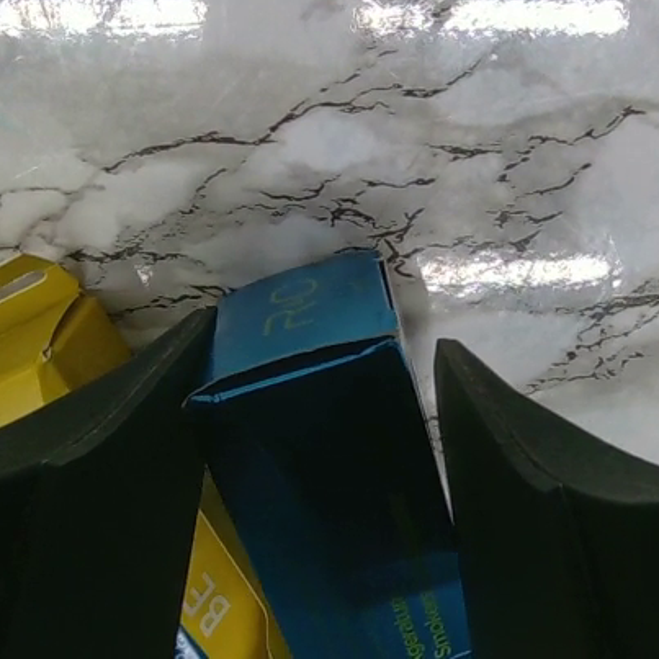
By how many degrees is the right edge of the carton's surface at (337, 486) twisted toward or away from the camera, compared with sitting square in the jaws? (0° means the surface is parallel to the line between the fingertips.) Away by 4 degrees
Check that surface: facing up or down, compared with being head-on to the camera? Down
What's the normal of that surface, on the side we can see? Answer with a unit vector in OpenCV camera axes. x=0.03, y=0.36, z=-0.93
